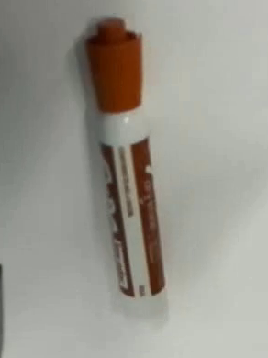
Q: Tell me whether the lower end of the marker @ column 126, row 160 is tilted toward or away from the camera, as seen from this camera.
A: away from the camera
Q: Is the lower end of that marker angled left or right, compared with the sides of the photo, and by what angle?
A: right by 7 deg
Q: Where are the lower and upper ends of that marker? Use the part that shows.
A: column 144, row 298 and column 108, row 19
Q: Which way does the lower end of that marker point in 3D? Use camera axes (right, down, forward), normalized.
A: (0.11, 0.89, 0.44)
